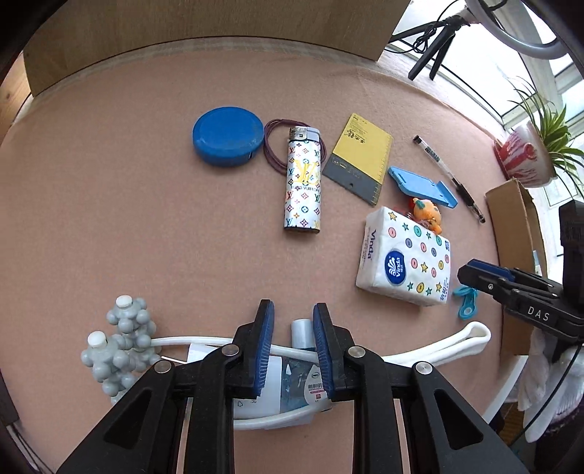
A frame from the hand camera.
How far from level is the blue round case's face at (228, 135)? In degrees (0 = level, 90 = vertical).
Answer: 1 degree
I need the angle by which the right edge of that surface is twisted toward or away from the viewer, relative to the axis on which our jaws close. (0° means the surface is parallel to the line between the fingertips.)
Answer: Away by 16 degrees
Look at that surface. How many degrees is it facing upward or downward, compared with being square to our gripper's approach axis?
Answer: Up by 28 degrees
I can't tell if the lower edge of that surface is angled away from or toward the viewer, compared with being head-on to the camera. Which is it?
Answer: Toward
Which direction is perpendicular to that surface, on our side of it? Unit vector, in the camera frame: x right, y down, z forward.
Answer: [0.29, -0.25, -0.92]
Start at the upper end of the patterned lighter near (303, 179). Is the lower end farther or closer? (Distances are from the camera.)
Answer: Closer
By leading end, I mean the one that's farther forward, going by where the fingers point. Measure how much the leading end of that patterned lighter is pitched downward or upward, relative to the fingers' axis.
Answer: Up by 62 degrees
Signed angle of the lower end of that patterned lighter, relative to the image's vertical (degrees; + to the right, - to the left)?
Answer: -2
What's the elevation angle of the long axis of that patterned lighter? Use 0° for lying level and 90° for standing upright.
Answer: 2 degrees
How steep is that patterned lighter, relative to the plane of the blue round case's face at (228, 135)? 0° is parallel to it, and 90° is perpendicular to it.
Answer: 1 degree
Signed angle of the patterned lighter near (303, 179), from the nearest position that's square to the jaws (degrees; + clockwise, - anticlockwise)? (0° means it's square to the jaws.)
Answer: 3
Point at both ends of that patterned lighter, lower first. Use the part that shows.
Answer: (301, 232) and (305, 126)
